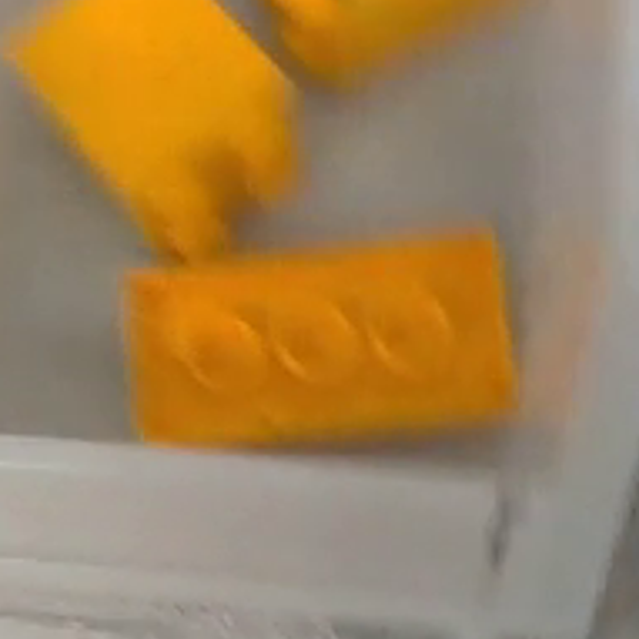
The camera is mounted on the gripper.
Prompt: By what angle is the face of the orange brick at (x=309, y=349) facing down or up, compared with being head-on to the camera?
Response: Up by 16°.

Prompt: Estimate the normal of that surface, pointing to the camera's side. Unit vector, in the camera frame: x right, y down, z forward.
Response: [-0.01, -0.30, -0.95]

